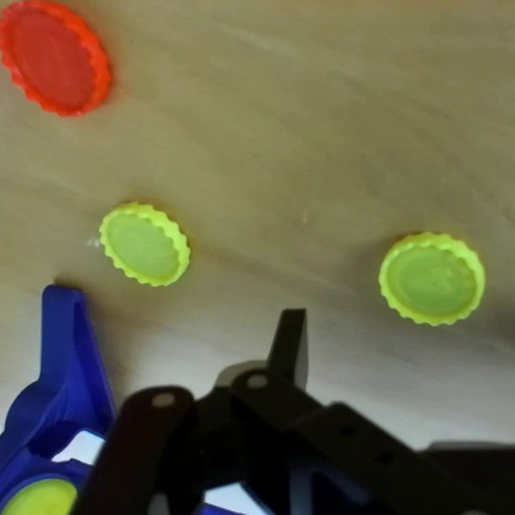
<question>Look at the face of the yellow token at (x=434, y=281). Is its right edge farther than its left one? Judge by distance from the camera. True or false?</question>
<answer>false</answer>
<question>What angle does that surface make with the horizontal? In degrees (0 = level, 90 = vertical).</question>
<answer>1 degree</answer>
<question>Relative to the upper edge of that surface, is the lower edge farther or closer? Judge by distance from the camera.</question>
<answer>farther</answer>
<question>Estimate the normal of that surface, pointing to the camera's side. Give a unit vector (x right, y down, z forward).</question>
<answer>[-0.39, 0.55, -0.74]</answer>
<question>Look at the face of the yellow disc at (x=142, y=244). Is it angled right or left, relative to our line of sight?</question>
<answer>left</answer>
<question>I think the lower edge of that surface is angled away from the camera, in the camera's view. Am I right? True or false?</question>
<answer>true</answer>
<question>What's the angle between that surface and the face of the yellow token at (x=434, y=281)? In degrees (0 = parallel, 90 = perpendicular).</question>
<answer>1 degree</answer>
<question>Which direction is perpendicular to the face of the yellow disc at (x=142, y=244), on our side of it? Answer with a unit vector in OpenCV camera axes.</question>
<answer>[-0.39, 0.57, -0.73]</answer>
